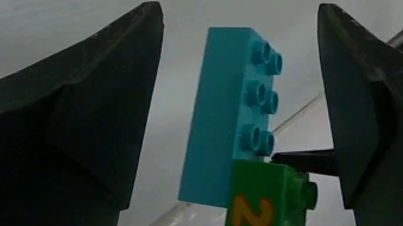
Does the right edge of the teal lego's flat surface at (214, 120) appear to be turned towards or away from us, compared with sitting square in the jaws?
Towards us.
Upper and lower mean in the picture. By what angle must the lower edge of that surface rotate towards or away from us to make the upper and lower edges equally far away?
Turn it away from us by 11 degrees.
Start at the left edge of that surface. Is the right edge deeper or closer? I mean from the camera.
Closer.
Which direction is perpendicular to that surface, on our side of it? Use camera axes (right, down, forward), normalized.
x=-0.41, y=-0.19, z=-0.89
